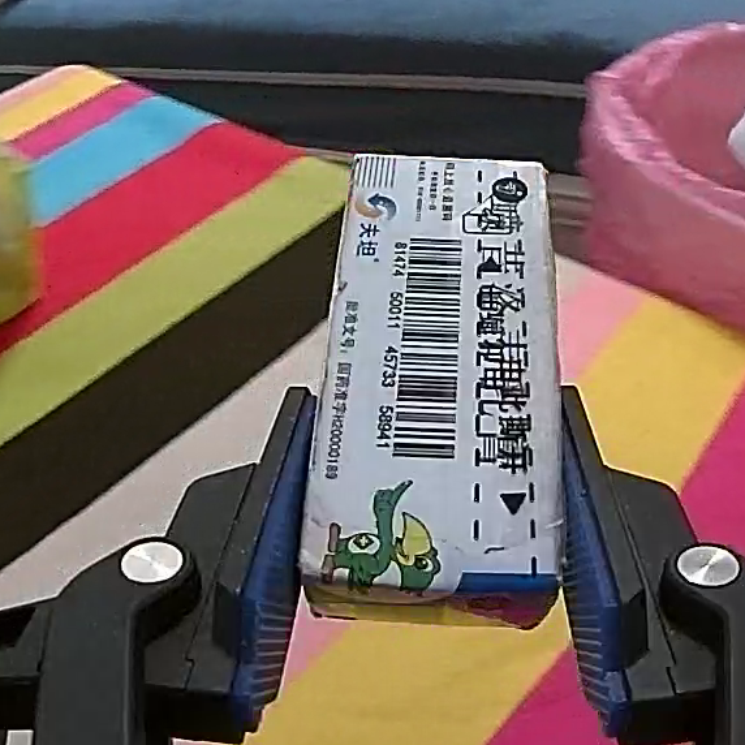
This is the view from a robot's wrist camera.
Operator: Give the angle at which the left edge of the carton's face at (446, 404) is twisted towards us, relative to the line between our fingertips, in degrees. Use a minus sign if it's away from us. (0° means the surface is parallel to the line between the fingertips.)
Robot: 1
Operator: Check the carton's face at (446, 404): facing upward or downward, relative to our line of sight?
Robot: up
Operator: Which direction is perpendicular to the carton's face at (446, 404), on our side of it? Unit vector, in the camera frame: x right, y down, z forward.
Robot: x=-0.03, y=-0.50, z=-0.86
